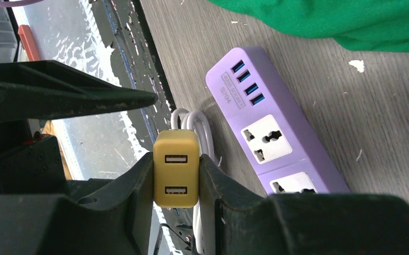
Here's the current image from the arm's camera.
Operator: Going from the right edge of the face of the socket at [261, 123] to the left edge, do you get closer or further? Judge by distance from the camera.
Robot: Further
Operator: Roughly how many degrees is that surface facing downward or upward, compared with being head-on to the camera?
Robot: 15 degrees down
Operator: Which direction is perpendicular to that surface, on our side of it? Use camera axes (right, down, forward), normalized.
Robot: [-0.64, 0.24, -0.73]
